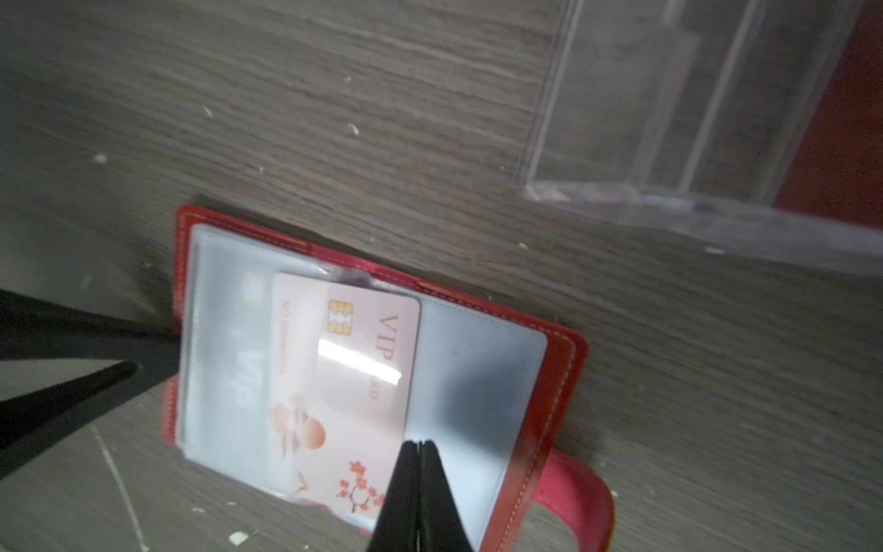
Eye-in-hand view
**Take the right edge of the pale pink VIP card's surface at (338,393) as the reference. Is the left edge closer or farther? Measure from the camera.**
Farther.

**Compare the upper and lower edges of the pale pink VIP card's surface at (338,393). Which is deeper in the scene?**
The lower edge.

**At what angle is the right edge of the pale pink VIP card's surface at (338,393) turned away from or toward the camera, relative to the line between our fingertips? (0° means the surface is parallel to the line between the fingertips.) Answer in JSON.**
{"direction": "toward", "degrees": 11}

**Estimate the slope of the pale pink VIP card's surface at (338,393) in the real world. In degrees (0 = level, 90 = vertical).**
3°.

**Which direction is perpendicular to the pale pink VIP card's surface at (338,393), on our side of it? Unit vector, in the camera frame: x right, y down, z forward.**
(-0.13, 0.15, -0.98)

